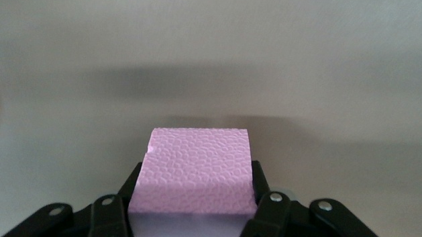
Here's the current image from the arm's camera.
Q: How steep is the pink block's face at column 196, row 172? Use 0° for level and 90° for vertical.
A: 72 degrees
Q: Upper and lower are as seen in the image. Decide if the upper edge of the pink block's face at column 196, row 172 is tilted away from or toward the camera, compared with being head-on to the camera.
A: away
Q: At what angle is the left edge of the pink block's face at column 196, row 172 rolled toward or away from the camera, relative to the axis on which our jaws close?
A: 2 degrees toward
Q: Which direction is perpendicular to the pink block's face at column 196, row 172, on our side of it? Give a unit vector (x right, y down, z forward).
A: [0.02, -0.80, -0.60]
